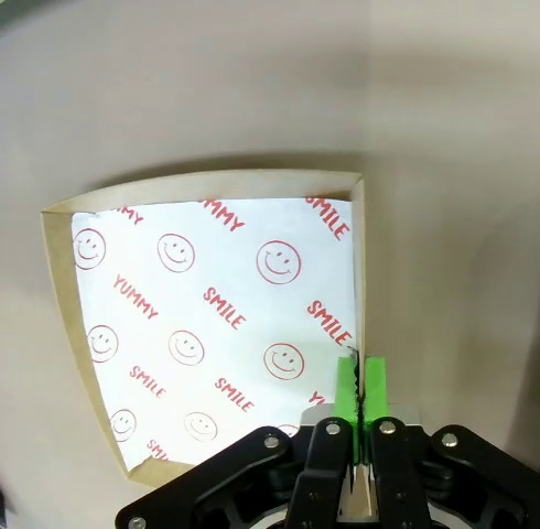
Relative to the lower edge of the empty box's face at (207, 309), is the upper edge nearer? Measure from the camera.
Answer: yes
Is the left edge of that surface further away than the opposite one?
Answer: yes
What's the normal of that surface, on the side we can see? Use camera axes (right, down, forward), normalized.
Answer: [-0.28, 0.28, -0.92]
